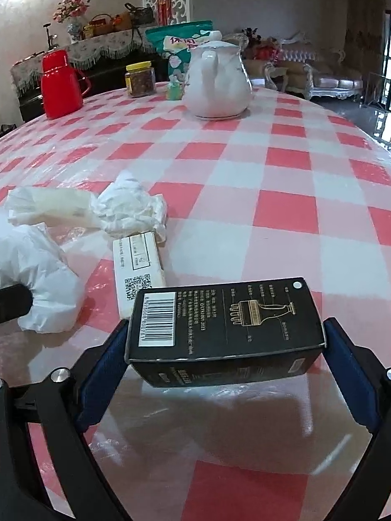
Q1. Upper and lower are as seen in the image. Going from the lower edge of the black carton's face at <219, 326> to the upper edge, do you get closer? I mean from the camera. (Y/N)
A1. N

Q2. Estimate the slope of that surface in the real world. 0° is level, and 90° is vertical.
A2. 2 degrees

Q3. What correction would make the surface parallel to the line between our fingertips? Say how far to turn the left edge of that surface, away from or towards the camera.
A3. turn it towards the camera by 1 degree

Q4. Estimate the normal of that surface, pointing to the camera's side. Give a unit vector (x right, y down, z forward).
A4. x=-0.10, y=-0.69, z=-0.72

